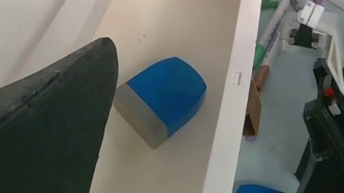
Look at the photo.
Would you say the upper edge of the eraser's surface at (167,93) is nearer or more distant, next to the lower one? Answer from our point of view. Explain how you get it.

Normal (right, down, forward): x=0.17, y=-0.53, z=-0.83
Result: more distant

